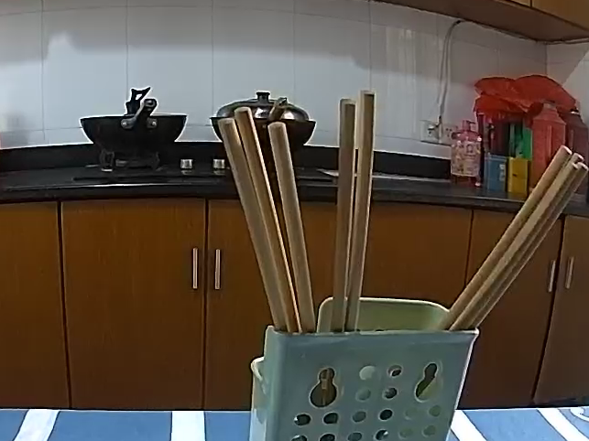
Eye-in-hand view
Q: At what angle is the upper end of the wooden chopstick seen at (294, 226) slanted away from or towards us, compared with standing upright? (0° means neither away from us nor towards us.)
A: 24° towards.
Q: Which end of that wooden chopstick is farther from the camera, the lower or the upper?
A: Lower.
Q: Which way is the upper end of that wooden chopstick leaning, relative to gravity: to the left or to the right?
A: Left.
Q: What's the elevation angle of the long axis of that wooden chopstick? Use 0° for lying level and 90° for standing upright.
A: 64°.
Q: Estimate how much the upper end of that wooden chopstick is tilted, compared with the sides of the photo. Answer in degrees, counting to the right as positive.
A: -9
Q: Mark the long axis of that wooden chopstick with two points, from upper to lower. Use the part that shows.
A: (275, 121) and (309, 331)
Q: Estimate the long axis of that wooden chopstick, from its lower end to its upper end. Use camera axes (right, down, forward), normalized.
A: (-0.13, -0.84, -0.52)
